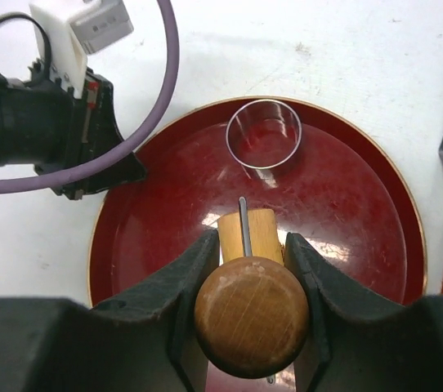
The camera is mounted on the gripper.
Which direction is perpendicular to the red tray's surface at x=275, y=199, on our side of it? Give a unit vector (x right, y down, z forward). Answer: (-0.27, -0.26, -0.93)
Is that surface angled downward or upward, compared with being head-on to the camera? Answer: upward
